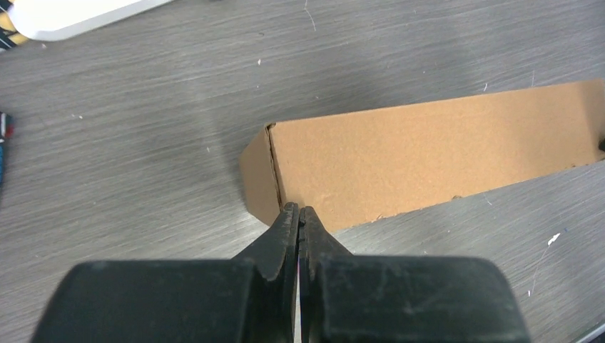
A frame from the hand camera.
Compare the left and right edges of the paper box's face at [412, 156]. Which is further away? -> right
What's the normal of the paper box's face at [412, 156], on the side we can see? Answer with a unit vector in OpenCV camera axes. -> (0.29, -0.11, -0.95)
